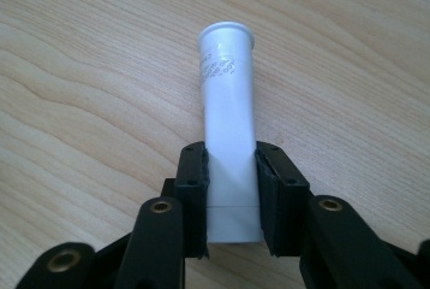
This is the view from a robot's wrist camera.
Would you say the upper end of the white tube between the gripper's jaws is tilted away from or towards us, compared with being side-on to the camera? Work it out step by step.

Ends: upper x=226, y=21; lower x=234, y=242
Axis, lower to upper (right, down, forward): (-0.02, -0.97, 0.23)
Result: away

